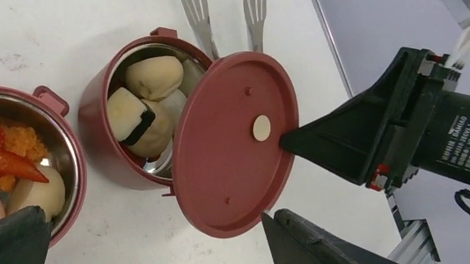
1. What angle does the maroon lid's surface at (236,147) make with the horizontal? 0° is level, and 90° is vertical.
20 degrees
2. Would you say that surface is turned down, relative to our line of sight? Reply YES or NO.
YES
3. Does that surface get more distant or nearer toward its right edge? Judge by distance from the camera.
more distant
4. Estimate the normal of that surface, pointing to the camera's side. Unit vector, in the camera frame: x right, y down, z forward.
x=0.76, y=0.12, z=-0.64
